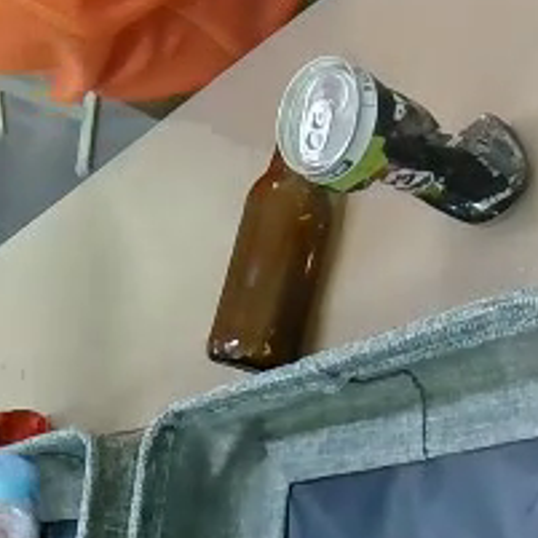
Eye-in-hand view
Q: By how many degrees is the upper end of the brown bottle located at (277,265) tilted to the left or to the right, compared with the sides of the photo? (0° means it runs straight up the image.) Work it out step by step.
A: Ends: upper (301,160); lower (251,370)
Result: right by 13 degrees
